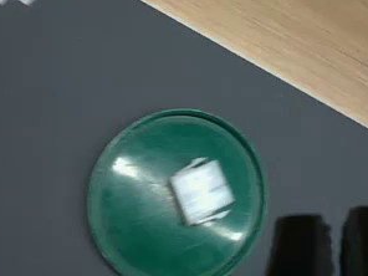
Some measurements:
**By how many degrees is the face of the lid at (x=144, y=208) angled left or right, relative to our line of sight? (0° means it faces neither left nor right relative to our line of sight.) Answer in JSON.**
{"direction": "right", "degrees": 5}

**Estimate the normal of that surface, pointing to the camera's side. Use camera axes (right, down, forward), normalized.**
(0.13, -0.20, -0.97)

